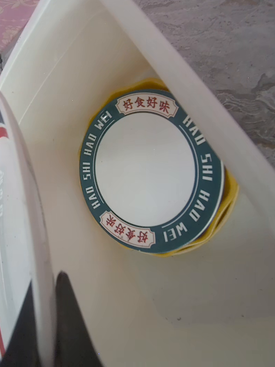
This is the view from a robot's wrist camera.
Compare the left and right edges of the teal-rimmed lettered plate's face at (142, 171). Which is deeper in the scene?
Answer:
the left edge
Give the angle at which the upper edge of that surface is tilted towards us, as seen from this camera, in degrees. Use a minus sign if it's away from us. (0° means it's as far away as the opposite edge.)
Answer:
3
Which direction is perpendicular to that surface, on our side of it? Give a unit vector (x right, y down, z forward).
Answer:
(-0.48, 0.08, -0.87)
